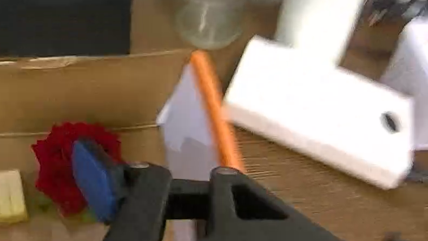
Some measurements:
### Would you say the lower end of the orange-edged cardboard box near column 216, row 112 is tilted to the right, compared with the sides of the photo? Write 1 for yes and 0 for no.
1

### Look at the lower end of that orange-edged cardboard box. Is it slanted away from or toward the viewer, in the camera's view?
toward

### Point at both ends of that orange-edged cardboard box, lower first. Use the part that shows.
column 233, row 176 and column 195, row 50

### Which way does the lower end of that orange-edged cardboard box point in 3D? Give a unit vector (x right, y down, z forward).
[0.25, 0.79, -0.56]

